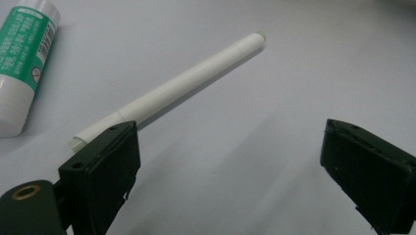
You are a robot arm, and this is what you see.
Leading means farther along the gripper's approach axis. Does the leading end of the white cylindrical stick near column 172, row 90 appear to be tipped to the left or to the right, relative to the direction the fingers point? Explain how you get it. Ends: right column 265, row 37; left column 70, row 147
Axis, left to right (right, down, forward): [0.77, -0.52, 0.37]
Fingers: [0.00, -0.30, 0.95]
Result: right
